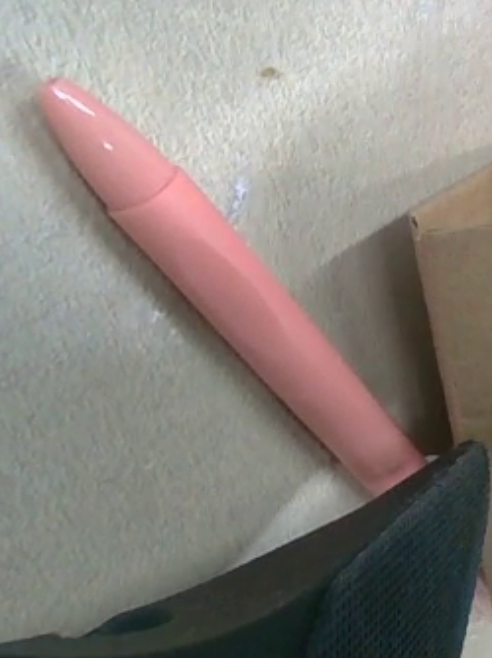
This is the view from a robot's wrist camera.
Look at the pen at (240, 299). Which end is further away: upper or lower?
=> the lower end
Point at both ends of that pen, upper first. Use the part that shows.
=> (44, 84) and (406, 479)
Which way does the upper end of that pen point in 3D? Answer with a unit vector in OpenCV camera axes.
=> x=-0.58, y=-0.68, z=-0.45
